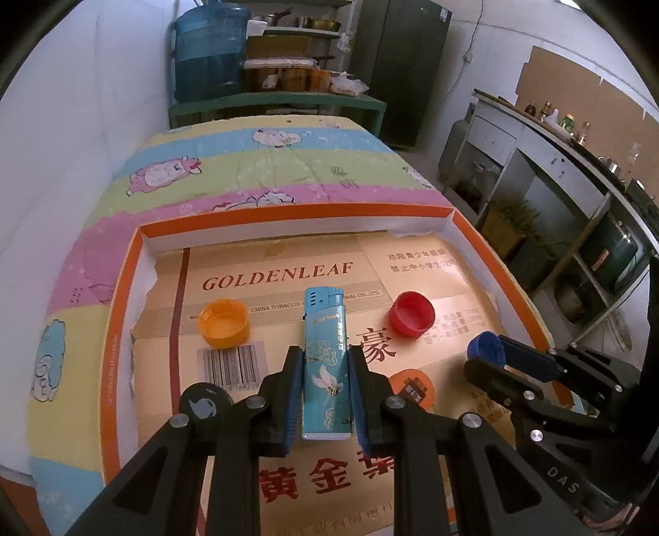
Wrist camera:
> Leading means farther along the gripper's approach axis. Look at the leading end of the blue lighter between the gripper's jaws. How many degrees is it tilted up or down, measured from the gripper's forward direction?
40° up
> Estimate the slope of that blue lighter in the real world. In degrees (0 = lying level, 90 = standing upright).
3°
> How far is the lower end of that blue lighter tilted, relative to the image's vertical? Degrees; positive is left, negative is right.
-3
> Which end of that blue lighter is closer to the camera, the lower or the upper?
Lower
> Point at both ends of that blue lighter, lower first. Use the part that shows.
<329, 440> and <322, 286>
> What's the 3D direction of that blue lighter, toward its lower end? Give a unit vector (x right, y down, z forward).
x=0.05, y=0.77, z=-0.63
